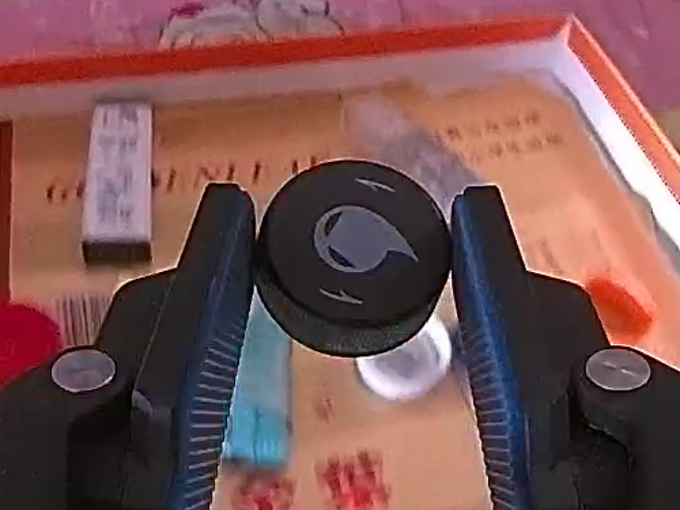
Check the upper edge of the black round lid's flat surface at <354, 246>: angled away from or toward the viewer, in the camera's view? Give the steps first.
Normal (right, down, forward): x=0.06, y=-0.45, z=-0.89
Result: away from the viewer
